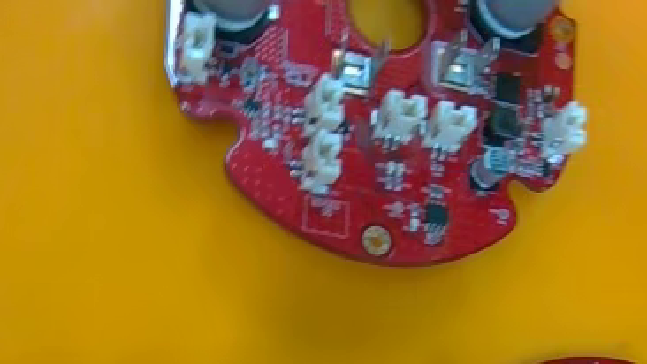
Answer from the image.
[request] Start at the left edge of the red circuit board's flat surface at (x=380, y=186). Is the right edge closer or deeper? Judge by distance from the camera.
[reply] deeper
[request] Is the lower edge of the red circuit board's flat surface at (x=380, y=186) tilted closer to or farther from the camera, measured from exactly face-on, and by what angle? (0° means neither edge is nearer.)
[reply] 27° closer
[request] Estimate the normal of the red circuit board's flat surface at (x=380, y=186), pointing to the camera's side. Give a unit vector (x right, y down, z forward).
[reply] (0.35, -0.42, -0.84)
